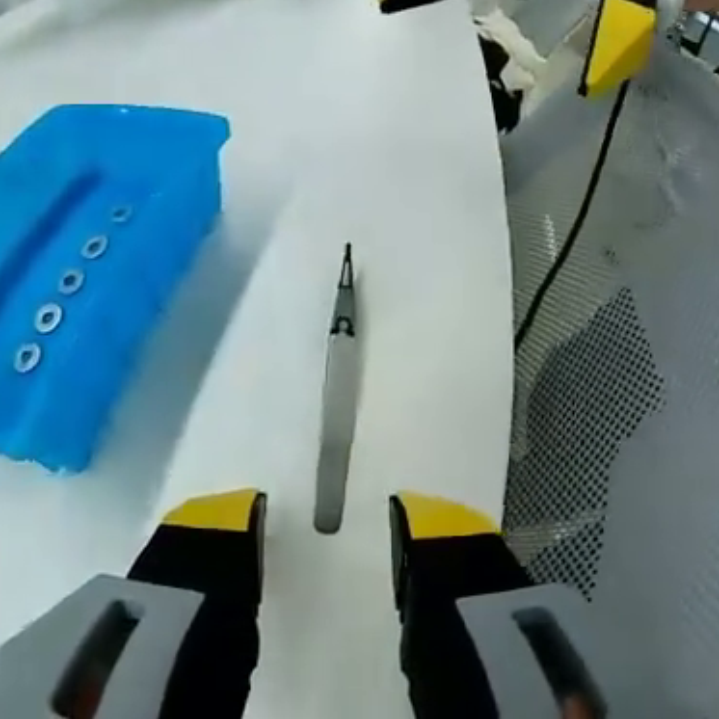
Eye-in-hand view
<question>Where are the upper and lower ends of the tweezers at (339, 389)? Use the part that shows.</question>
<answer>(349, 243) and (328, 533)</answer>
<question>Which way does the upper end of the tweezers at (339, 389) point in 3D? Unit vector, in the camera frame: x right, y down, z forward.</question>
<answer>[0.04, -0.91, 0.41]</answer>
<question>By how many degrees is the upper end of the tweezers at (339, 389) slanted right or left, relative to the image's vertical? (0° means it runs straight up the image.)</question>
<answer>right by 4°</answer>
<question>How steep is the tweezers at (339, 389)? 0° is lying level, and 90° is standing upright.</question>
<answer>3°</answer>
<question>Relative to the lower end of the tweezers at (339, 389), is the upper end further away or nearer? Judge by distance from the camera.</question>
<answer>further away</answer>
